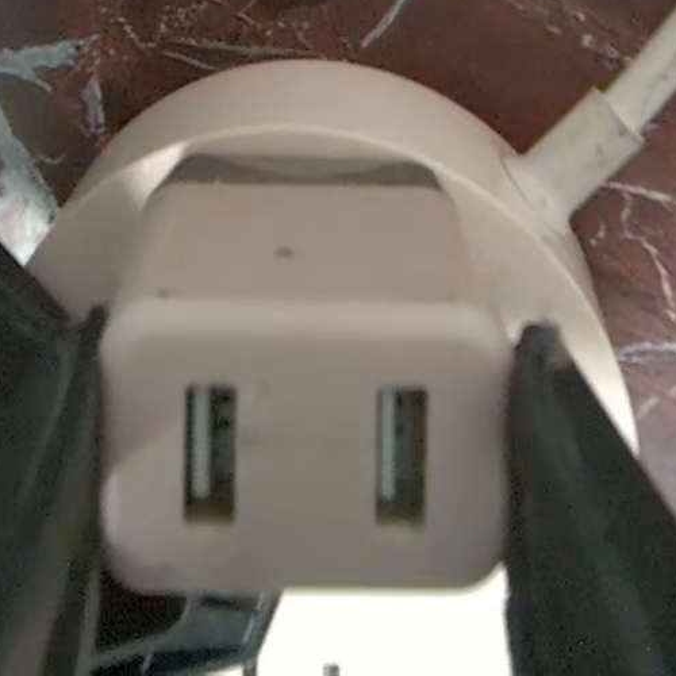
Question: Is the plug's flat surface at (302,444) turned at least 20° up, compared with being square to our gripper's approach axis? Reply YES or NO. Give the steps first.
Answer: Normal (right, down, forward): [0.01, 0.36, -0.93]
Fingers: [-0.03, -0.80, 0.60]
Result: YES

